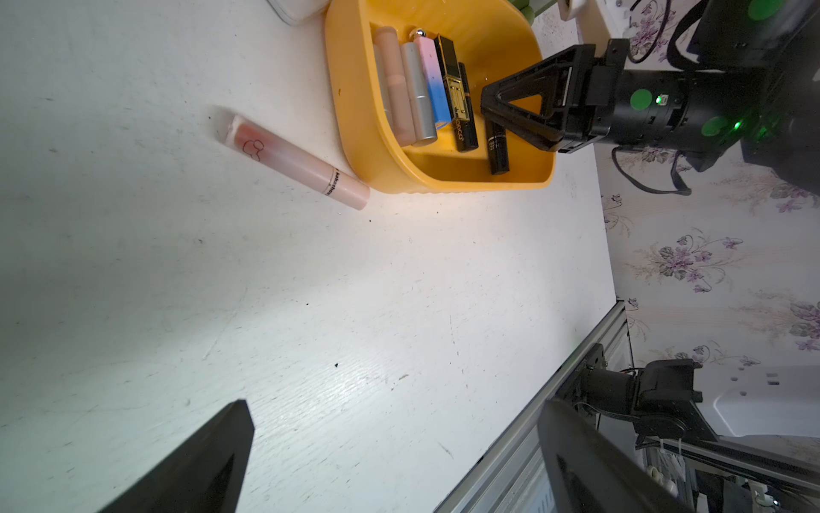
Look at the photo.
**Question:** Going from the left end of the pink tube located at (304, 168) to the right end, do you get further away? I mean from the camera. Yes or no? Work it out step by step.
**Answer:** Ends: right (367, 202); left (228, 127)
Axis, left to right (right, down, forward): [0.73, 0.31, 0.61]
Result: Yes.

